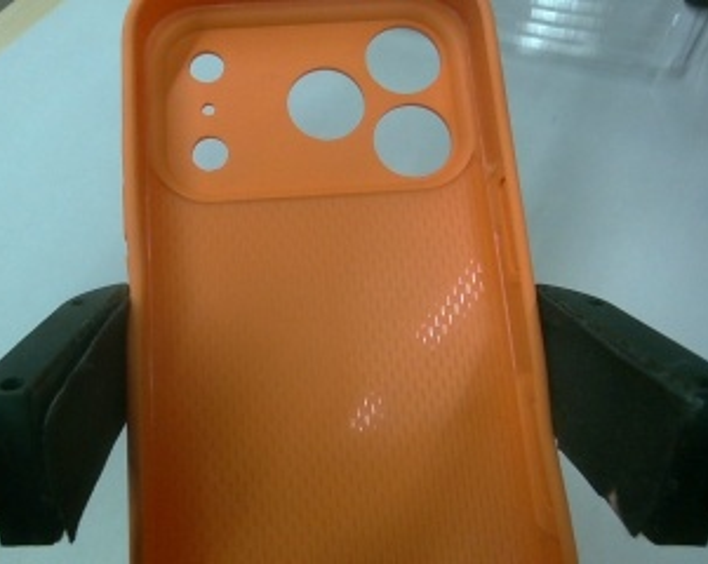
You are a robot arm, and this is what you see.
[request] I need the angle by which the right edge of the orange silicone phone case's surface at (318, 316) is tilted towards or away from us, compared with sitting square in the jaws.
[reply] 0 degrees.
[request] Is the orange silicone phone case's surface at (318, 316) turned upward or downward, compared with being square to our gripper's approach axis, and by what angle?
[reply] Up by 28 degrees.
